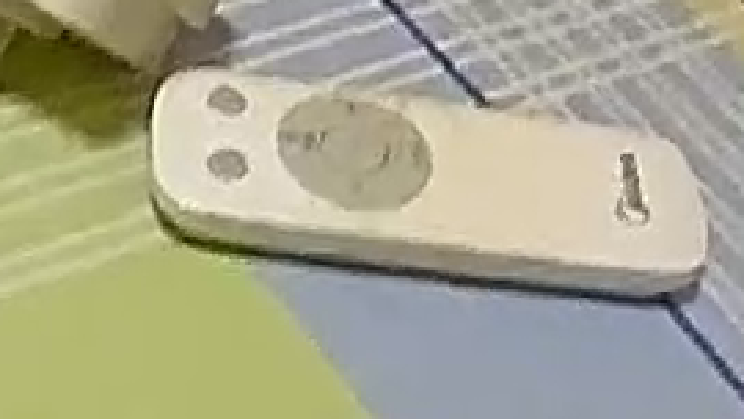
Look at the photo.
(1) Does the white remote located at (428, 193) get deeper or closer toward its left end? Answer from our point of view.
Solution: Closer.
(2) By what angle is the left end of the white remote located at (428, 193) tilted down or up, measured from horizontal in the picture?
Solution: 8 degrees up.
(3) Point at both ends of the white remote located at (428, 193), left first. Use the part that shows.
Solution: (142, 149) and (713, 234)
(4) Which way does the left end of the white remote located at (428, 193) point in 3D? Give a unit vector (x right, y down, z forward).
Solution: x=-0.97, y=-0.15, z=-0.22
